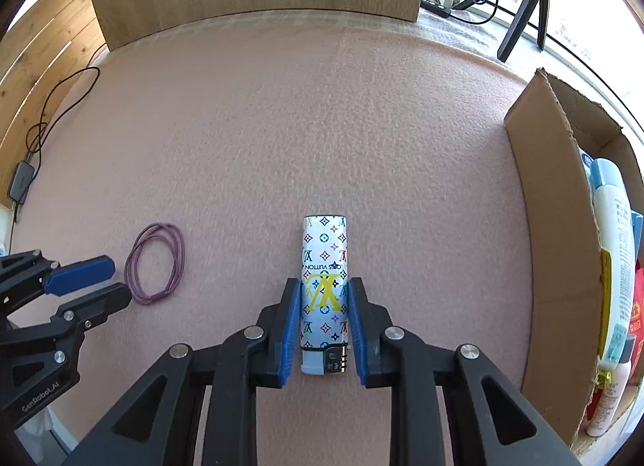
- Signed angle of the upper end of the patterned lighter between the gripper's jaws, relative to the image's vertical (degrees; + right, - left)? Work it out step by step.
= Ends: upper (321, 215); lower (327, 374)
Result: -2
